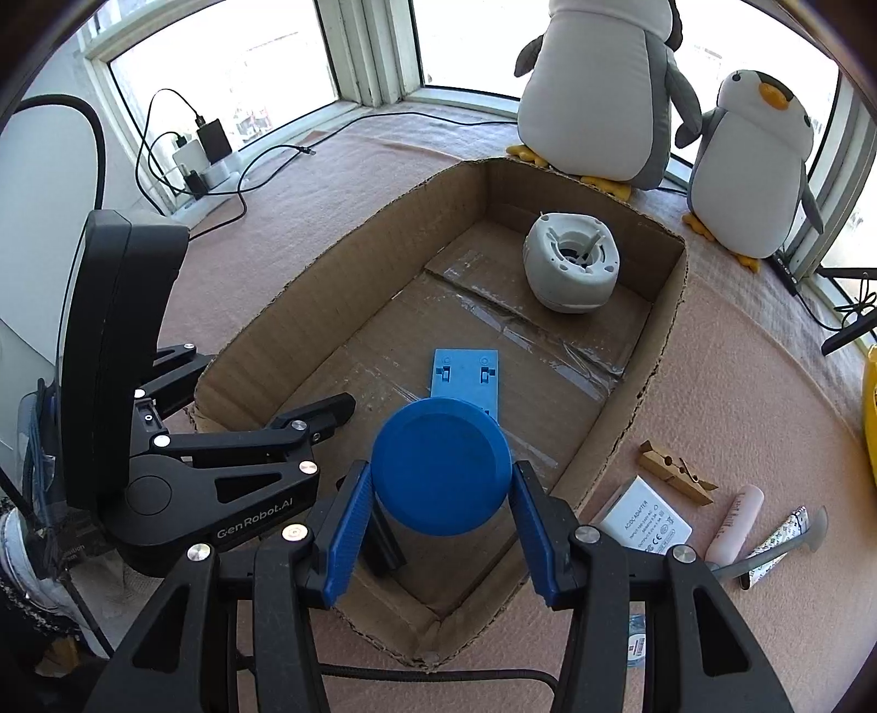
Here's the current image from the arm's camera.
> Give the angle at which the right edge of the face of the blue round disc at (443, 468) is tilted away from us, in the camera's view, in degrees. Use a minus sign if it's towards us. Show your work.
Normal (right, down, forward): x=-0.09, y=-0.15, z=-0.98
Result: -4
